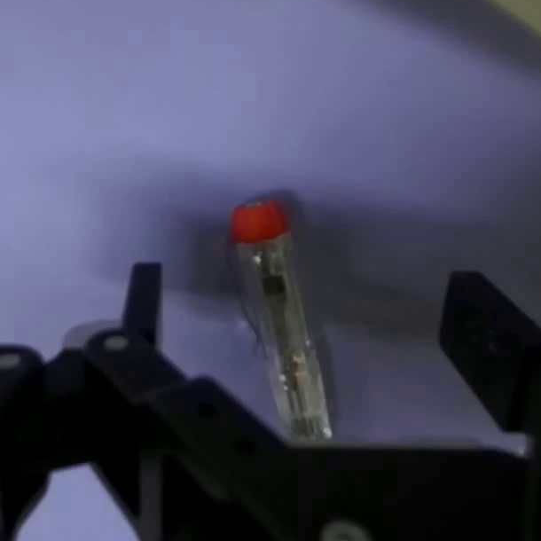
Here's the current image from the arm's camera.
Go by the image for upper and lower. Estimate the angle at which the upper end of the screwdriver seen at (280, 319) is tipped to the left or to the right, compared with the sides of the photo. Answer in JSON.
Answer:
{"direction": "left", "degrees": 15}
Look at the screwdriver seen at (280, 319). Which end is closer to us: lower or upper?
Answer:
upper
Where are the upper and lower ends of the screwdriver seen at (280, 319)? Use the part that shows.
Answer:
(249, 202) and (312, 443)
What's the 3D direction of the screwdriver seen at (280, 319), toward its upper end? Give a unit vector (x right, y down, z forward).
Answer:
[-0.23, -0.91, -0.33]
